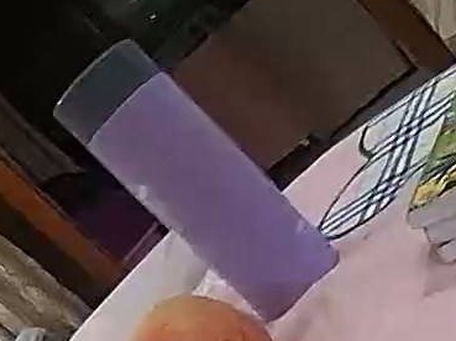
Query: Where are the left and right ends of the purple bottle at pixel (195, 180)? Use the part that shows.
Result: (84, 71) and (307, 292)
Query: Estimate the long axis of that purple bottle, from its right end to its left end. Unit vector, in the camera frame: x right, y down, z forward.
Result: [-0.70, -0.71, -0.04]
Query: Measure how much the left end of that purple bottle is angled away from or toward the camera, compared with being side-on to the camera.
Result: Toward by 1 degree
